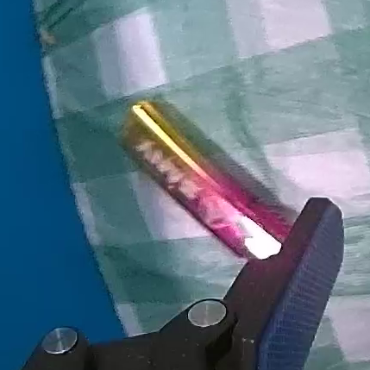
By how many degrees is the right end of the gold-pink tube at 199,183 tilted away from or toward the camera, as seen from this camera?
Toward by 19°
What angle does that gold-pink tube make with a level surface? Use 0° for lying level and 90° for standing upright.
1°
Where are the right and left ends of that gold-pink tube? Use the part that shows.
275,251 and 128,110
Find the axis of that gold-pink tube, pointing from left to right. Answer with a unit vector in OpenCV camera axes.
x=0.69, y=0.64, z=-0.33
